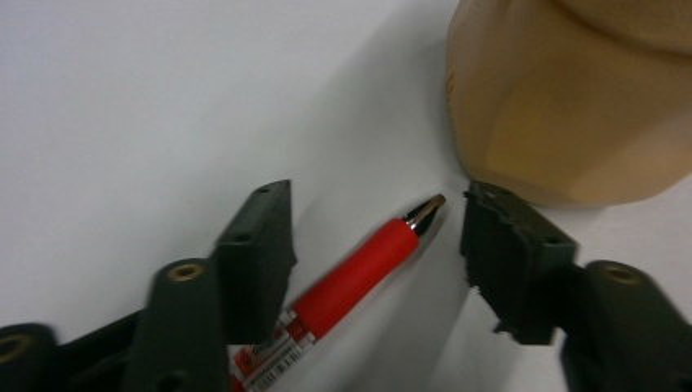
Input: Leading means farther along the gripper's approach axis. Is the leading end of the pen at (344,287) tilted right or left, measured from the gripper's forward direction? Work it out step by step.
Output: Ends: right (442,196); left (232,389)
Axis, left to right (right, down, forward): [0.74, -0.61, 0.29]
Fingers: [0.00, -0.30, 0.95]
Result: right
